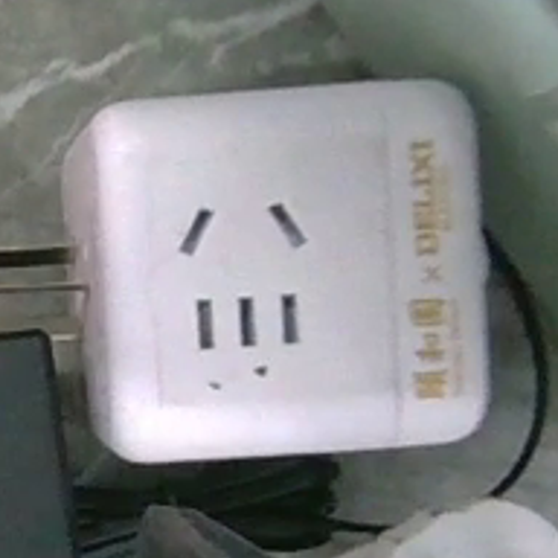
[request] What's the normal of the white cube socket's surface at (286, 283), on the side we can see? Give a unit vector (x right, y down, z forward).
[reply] x=0.24, y=-0.04, z=-0.97
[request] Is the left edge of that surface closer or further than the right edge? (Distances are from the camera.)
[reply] closer
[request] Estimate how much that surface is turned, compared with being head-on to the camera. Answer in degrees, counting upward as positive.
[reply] 2
